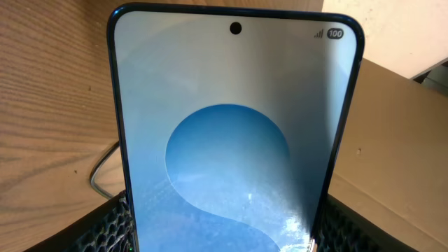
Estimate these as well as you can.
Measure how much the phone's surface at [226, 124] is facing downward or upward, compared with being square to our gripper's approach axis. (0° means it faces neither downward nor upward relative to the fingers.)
up by 7 deg
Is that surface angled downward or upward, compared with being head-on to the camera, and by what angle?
down by 19 deg
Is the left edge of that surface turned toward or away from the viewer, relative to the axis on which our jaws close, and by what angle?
away by 1 deg
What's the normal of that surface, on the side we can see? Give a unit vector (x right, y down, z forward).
[-0.02, 0.33, -0.94]
